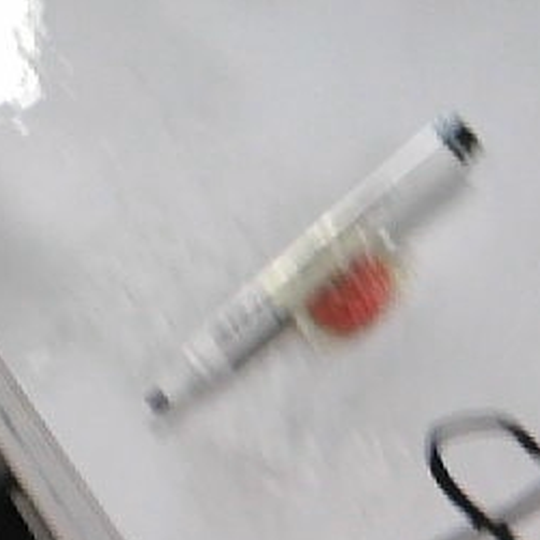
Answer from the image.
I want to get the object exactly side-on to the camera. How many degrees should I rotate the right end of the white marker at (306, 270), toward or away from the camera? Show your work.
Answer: Ends: right (467, 126); left (151, 408)
Axis, left to right (right, down, forward): [0.74, -0.66, -0.13]
Result: turn it away from the camera by 6°
